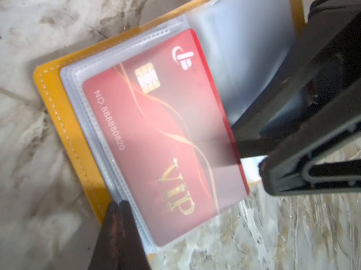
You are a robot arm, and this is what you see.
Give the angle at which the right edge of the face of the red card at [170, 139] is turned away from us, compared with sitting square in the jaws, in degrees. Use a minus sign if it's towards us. 7
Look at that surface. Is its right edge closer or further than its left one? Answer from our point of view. Further
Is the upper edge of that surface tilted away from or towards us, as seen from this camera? Towards
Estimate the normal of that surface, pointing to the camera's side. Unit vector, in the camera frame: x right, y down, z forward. [0.42, 0.24, -0.88]
